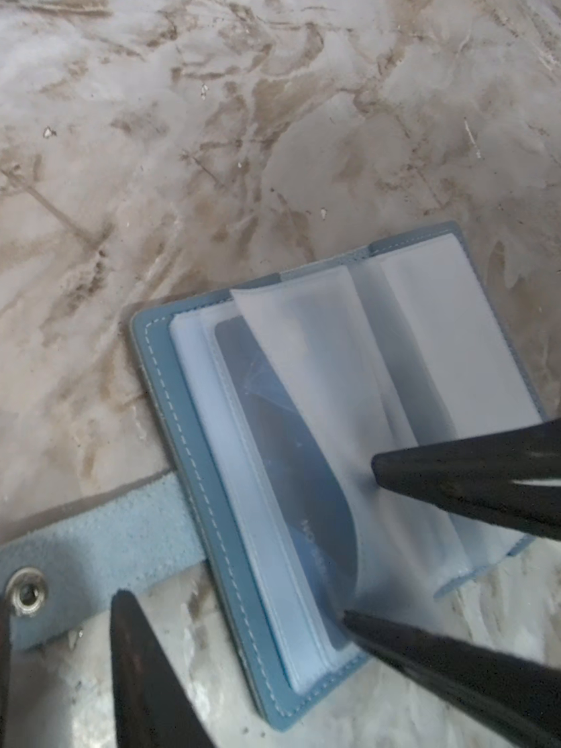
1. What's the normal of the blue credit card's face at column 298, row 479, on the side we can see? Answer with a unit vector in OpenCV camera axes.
[0.69, -0.22, -0.69]
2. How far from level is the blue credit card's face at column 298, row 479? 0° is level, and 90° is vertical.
1 degree
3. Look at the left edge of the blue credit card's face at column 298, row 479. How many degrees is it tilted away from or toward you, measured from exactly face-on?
46 degrees toward
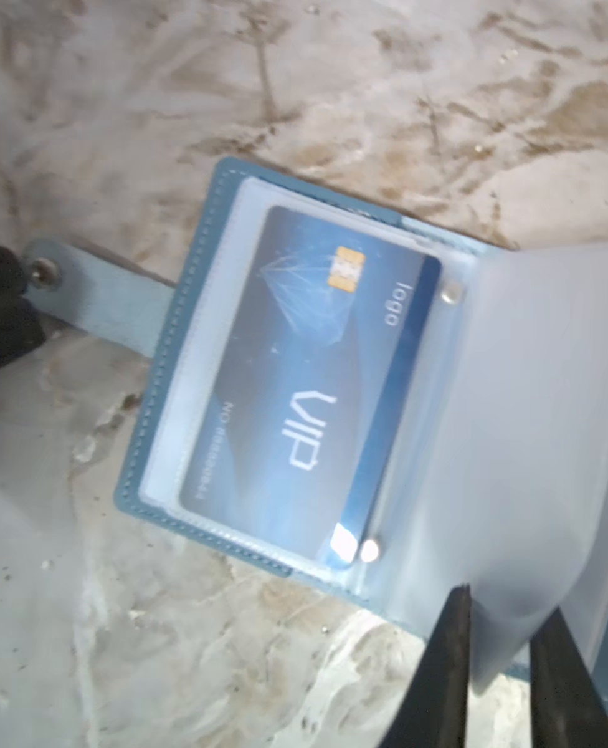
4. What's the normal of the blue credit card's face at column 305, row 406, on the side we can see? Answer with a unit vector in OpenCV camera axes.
[-0.49, -0.04, -0.87]
